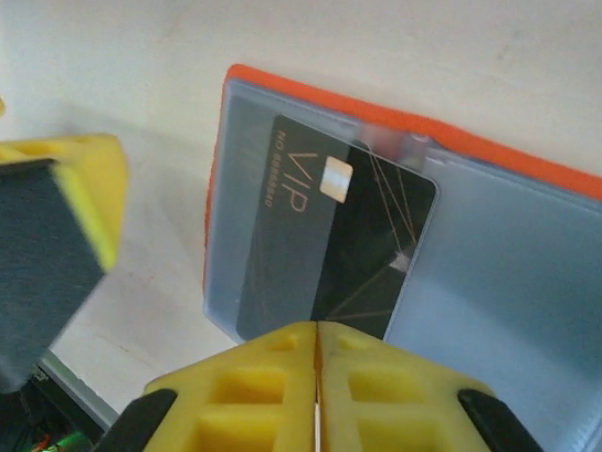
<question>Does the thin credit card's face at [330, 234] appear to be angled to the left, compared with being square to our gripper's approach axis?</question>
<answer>yes</answer>
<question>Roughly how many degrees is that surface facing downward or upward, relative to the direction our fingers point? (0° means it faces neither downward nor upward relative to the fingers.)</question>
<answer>up by 13°</answer>
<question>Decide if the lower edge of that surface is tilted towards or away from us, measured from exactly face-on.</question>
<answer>away</answer>
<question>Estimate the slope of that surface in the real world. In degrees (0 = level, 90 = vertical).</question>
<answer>4°</answer>
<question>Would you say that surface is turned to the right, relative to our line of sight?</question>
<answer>no</answer>
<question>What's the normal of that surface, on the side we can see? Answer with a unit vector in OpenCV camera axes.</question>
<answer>(-0.64, 0.24, -0.73)</answer>
